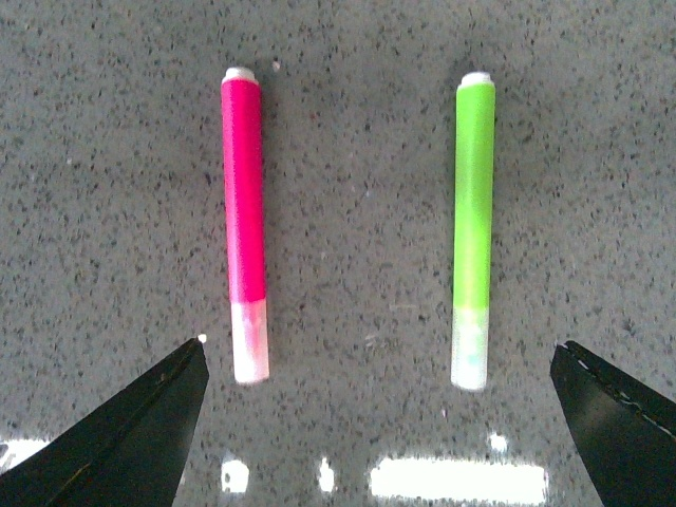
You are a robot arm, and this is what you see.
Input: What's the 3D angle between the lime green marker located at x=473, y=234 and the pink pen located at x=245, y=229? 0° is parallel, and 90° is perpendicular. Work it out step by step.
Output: Ends: lower x=469, y=390; upper x=475, y=72
Axis, upper to lower (right, down, forward): [0.00, 1.00, 0.04]
Other ends: upper x=239, y=67; lower x=251, y=383
Other axis, lower to upper: [-0.02, -1.00, -0.05]
Result: 1°
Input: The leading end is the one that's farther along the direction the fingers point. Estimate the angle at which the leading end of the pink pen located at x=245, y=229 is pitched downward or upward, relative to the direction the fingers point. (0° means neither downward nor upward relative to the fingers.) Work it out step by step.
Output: Ends: upper x=239, y=67; lower x=251, y=383
Axis, lower to upper (right, down, forward): [-0.02, -1.00, -0.05]
Fingers: [0.01, -0.49, 0.87]
Result: Upward by 64°
